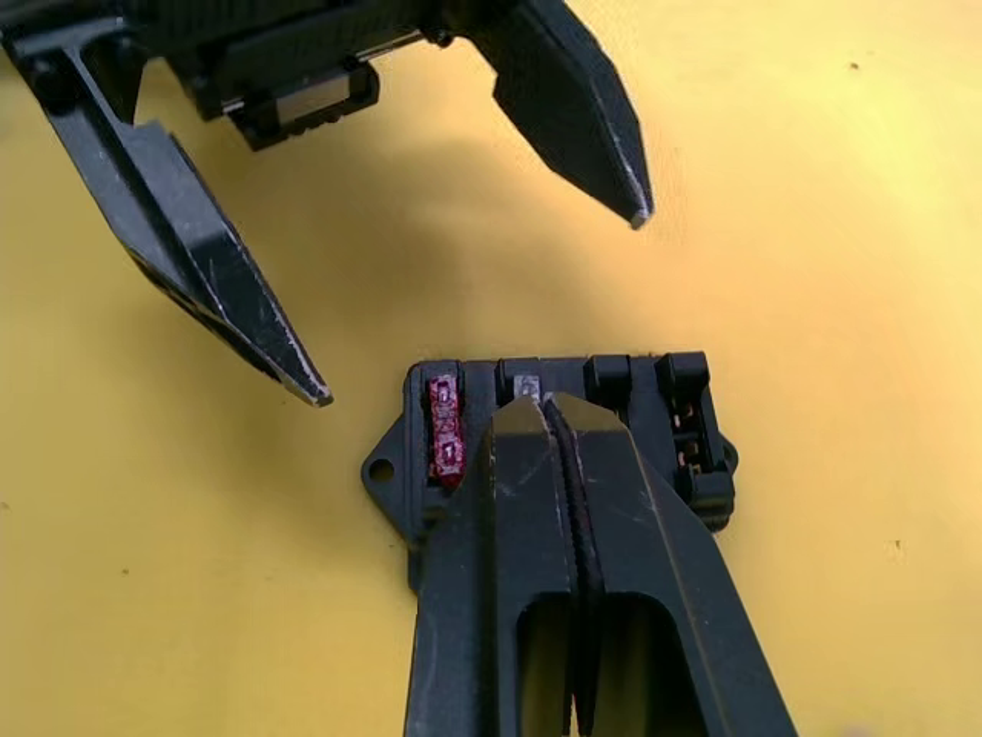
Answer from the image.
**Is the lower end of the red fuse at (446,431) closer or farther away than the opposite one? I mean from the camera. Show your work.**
Ends: lower (449,487); upper (443,375)
Axis, upper to lower (right, down, forward): x=0.08, y=0.91, z=-0.41
Result: closer

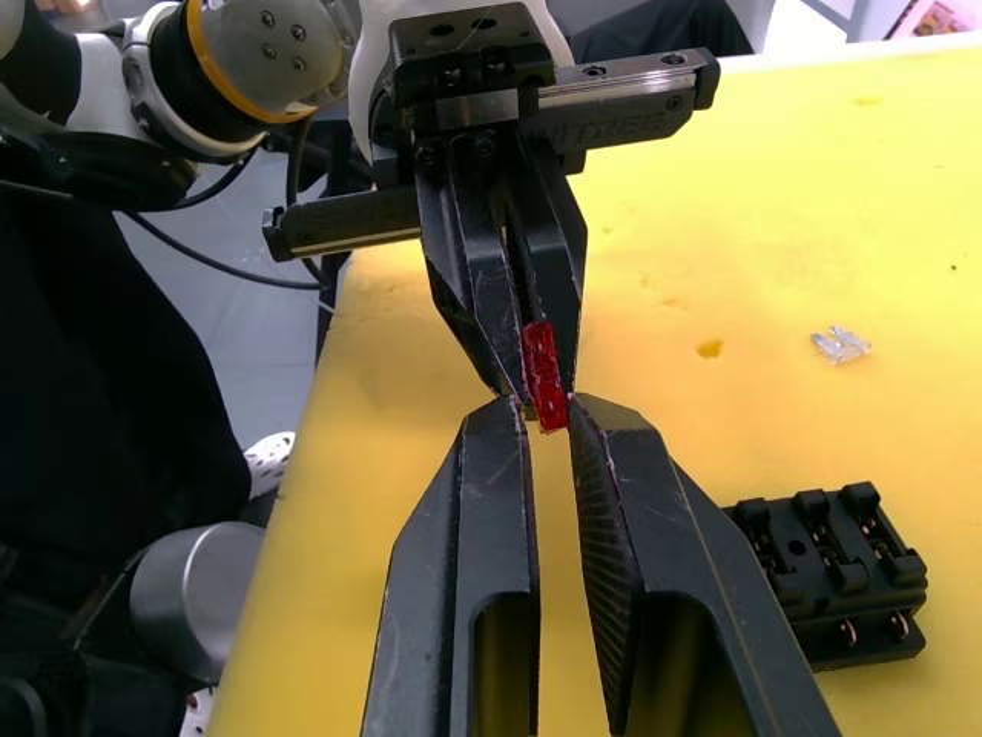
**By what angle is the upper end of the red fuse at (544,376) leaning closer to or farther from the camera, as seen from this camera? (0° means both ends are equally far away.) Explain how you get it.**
Ends: upper (533,322); lower (555,431)
Axis, lower to upper (right, down, forward): x=-0.17, y=-0.94, z=0.29
Result: farther from the camera by 16 degrees

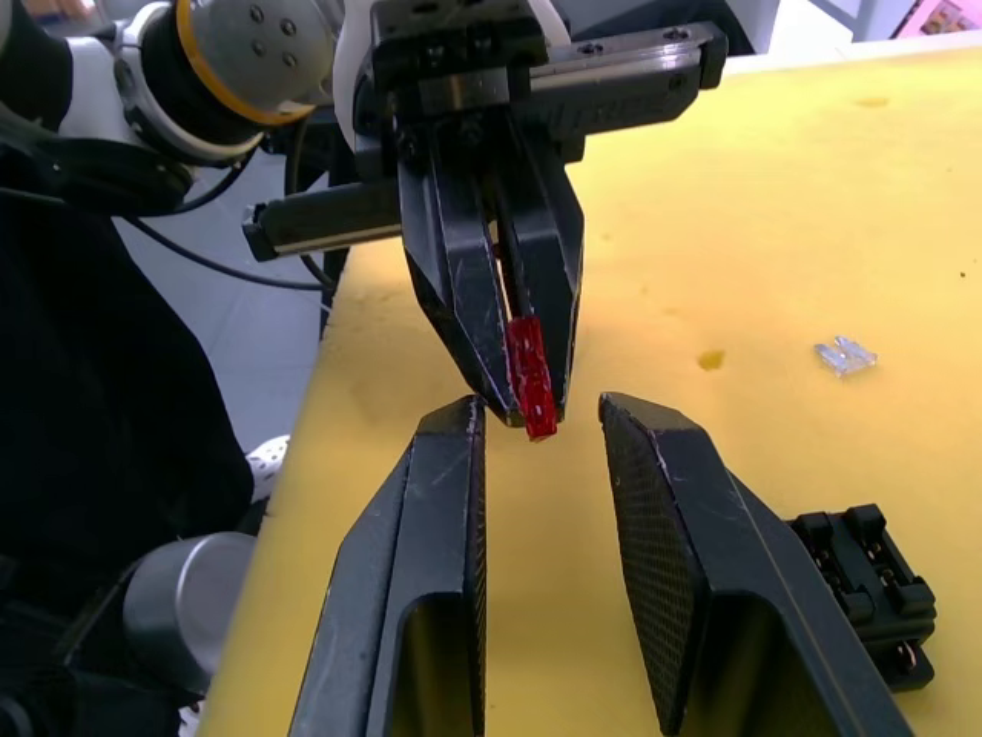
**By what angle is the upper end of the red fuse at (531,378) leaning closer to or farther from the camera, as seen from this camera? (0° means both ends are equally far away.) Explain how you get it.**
Ends: upper (517,318); lower (545,439)
Axis, lower to upper (right, down, forward): x=-0.16, y=-0.82, z=0.55
Result: farther from the camera by 32 degrees

